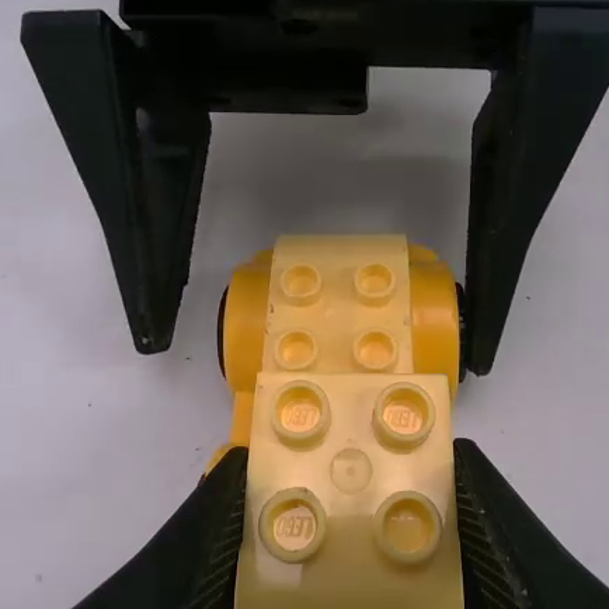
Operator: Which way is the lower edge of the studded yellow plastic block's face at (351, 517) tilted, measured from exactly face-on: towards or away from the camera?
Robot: towards the camera
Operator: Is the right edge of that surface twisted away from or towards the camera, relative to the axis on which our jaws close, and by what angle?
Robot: towards the camera by 5 degrees
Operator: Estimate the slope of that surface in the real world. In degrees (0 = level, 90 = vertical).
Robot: 9 degrees
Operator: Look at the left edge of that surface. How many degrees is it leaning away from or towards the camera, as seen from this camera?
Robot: away from the camera by 5 degrees
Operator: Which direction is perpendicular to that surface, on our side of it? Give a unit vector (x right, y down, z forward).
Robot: (-0.15, -0.57, -0.81)
